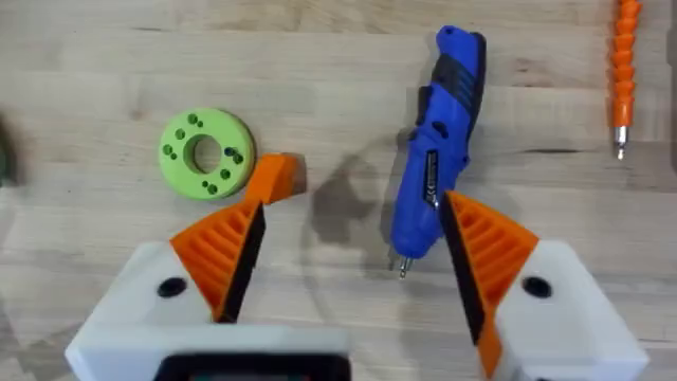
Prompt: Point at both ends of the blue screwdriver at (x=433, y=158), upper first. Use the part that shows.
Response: (x=473, y=30) and (x=397, y=276)

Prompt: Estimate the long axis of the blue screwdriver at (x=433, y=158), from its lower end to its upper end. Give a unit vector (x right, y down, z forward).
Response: [0.29, -0.96, -0.03]

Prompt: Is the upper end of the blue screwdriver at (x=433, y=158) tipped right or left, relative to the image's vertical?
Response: Right

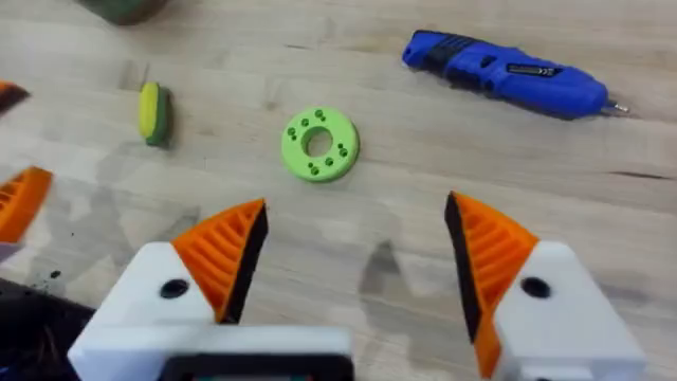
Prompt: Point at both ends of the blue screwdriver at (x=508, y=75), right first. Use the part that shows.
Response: (x=628, y=113) and (x=406, y=43)

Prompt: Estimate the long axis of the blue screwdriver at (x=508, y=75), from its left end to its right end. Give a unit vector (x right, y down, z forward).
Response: [0.85, 0.41, -0.33]

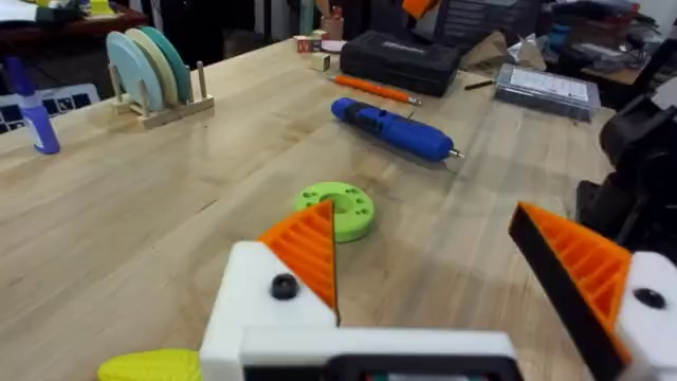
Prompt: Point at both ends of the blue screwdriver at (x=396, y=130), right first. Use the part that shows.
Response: (x=463, y=157) and (x=332, y=104)

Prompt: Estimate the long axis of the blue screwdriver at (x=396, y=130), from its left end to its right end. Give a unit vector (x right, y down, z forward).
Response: [0.77, 0.42, -0.49]

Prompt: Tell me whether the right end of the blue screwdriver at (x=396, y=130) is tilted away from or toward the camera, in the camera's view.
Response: Toward

